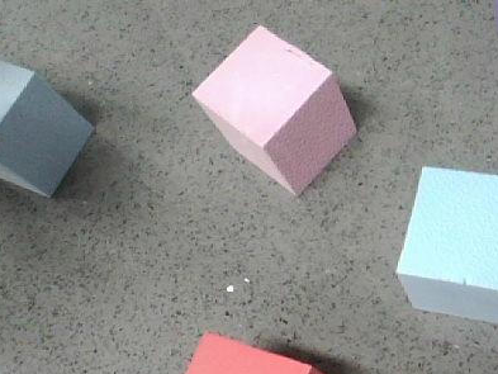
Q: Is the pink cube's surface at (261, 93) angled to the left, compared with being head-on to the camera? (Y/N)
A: Y
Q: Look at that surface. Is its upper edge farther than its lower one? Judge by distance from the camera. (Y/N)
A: Y
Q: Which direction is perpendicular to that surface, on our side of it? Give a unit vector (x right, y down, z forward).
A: [-0.38, -0.47, -0.80]
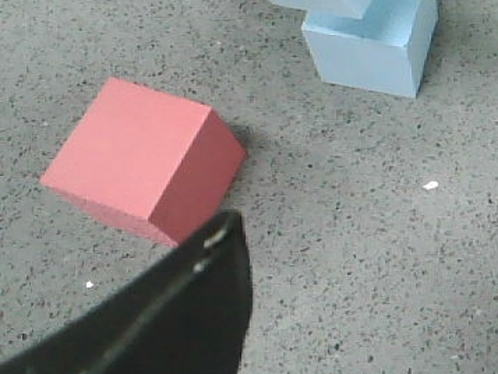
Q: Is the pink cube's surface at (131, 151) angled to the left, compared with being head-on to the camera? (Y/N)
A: Y
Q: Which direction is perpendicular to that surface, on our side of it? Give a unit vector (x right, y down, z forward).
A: [-0.28, -0.35, -0.89]
